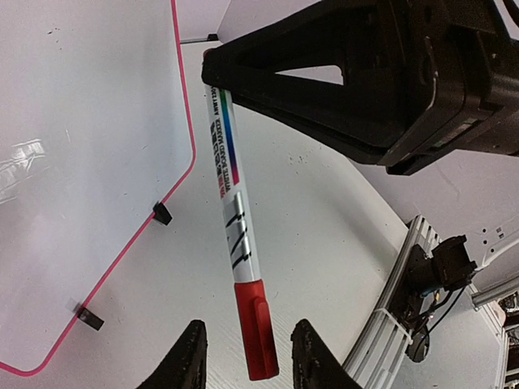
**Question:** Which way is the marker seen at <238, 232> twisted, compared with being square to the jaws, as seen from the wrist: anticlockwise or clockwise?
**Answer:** Anticlockwise.

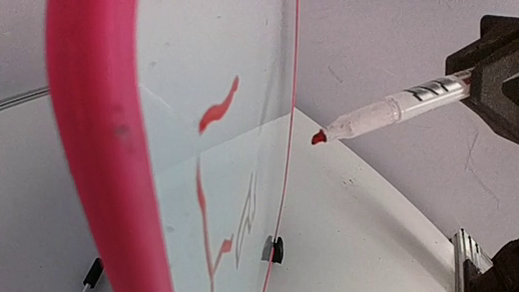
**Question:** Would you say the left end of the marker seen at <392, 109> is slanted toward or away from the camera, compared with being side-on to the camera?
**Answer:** Toward.

